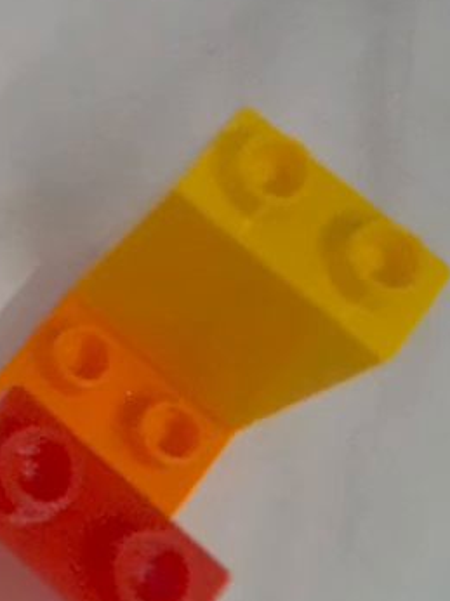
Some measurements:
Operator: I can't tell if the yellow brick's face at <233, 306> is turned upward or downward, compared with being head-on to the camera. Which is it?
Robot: downward
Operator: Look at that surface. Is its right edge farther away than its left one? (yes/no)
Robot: no
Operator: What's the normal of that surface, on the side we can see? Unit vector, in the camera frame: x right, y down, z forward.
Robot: (-0.39, 0.63, -0.67)
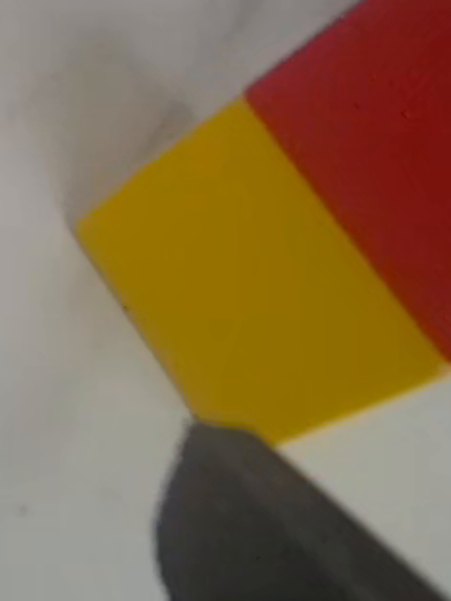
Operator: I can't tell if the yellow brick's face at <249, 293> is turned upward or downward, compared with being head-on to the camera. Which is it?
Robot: downward
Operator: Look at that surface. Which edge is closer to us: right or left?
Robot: the right edge
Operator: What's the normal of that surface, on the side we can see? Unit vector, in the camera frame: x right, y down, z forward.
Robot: (-0.59, 0.48, -0.65)
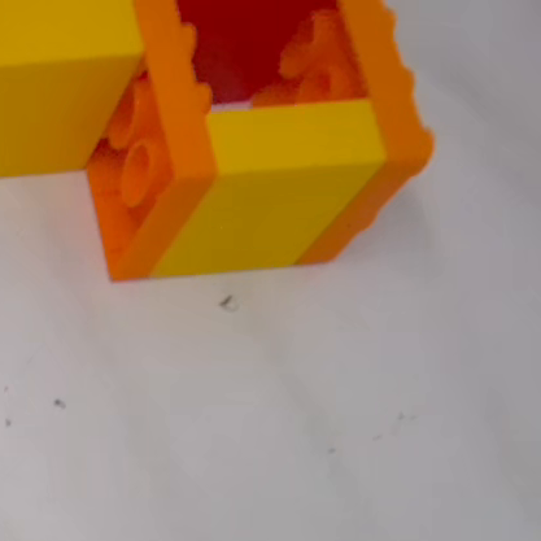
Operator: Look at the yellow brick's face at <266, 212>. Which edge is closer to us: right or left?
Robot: the left edge
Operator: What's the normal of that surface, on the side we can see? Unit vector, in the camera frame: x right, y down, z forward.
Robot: (0.30, 0.80, -0.52)
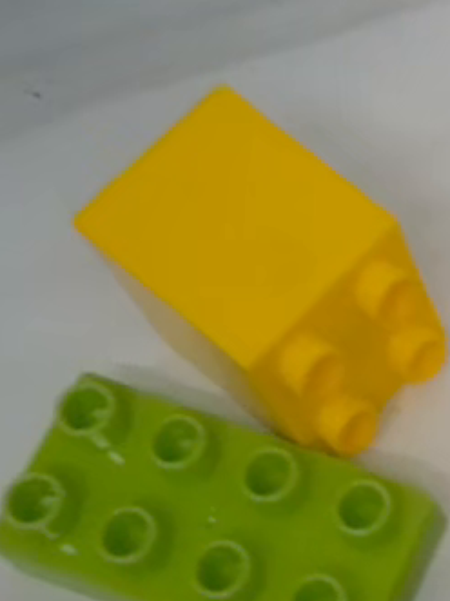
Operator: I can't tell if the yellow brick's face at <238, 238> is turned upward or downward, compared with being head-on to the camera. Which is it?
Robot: upward
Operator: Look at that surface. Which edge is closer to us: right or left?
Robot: the right edge
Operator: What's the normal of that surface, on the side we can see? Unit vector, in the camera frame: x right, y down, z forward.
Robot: (-0.33, -0.53, -0.78)
